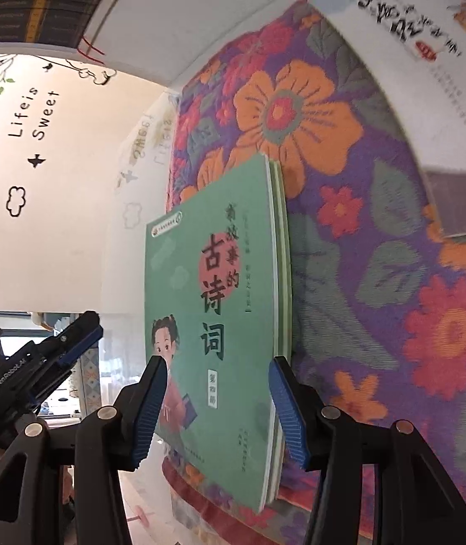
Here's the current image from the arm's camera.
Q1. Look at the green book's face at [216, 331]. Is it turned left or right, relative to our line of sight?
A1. left

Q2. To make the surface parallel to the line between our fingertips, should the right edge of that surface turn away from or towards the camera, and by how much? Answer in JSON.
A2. {"turn": "away", "degrees": 52}

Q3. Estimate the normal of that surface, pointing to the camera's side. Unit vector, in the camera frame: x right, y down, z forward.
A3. x=-0.73, y=-0.10, z=-0.67

